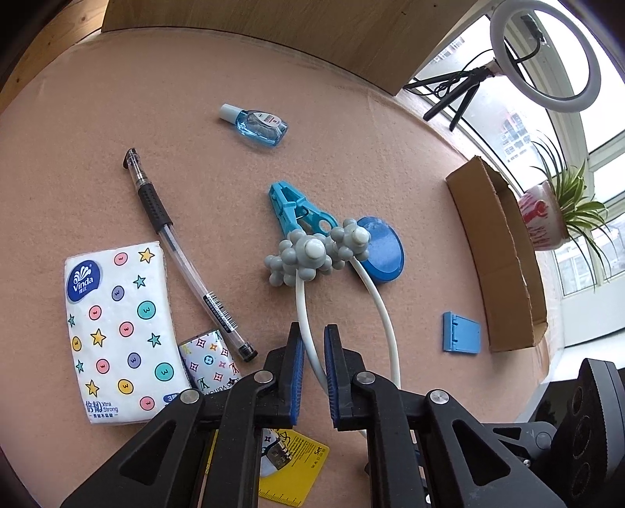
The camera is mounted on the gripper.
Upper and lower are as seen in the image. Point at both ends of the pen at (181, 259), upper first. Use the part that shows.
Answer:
(128, 150) and (252, 358)
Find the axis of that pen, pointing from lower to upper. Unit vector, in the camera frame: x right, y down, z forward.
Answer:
x=-0.59, y=-0.81, z=0.01
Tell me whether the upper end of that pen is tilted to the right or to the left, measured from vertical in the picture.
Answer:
left
